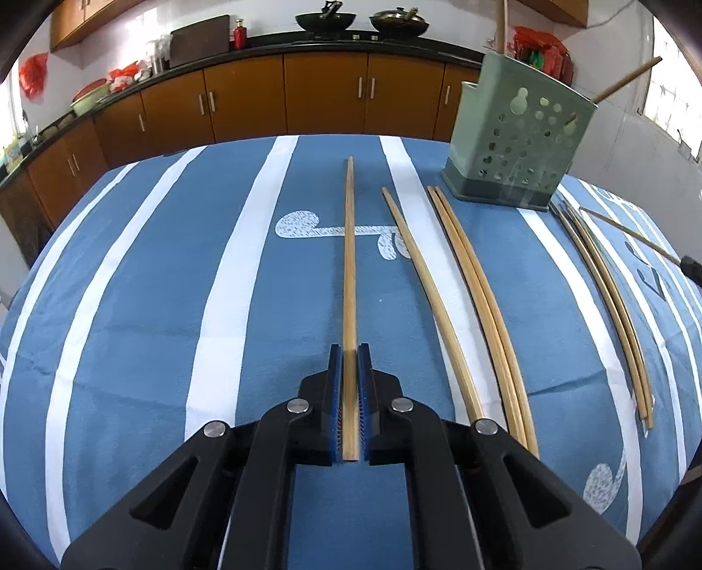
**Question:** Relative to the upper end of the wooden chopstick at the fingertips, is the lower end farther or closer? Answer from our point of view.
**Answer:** Closer

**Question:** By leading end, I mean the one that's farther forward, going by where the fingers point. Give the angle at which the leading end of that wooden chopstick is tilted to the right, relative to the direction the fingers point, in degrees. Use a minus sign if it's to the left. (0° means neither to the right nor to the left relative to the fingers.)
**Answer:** 0

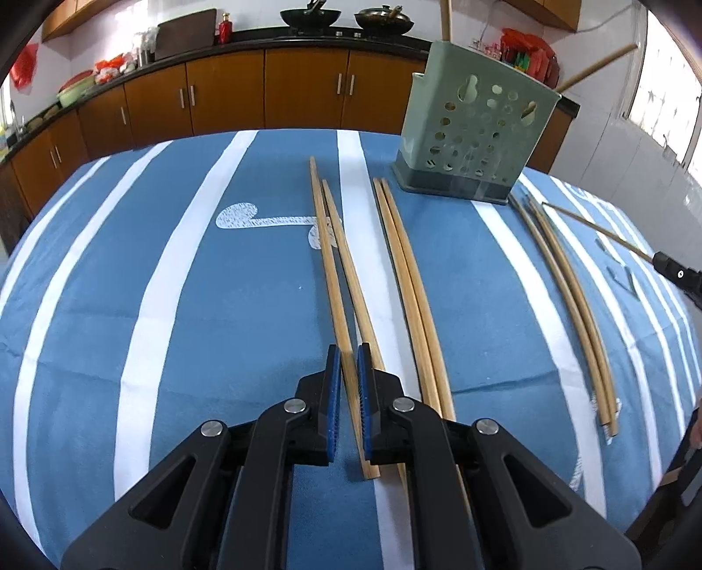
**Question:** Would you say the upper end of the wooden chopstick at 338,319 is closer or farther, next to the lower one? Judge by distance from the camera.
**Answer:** Farther

